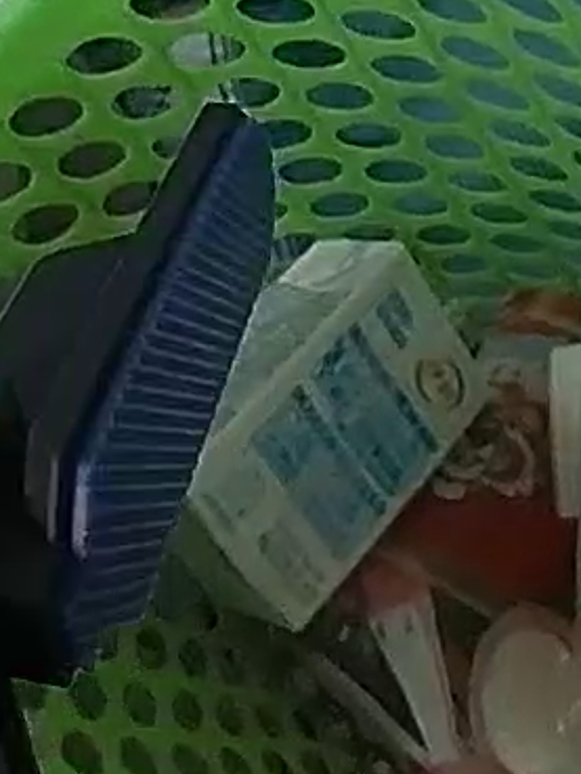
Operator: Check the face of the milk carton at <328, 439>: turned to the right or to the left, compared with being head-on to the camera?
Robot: to the right
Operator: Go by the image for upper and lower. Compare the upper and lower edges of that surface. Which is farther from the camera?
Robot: the lower edge
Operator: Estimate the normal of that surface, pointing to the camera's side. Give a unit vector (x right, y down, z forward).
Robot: x=0.62, y=0.10, z=-0.78
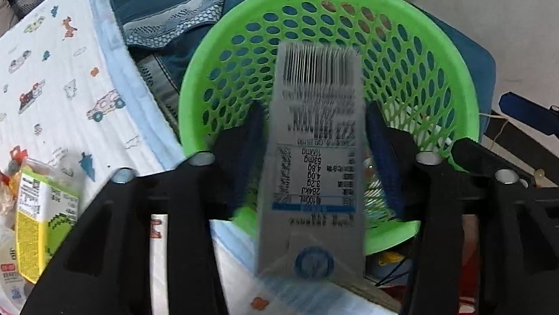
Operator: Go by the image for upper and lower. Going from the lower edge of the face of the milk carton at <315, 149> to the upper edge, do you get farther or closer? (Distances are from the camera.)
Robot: farther
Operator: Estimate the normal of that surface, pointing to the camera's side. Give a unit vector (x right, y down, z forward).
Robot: x=-0.03, y=-0.19, z=-0.98
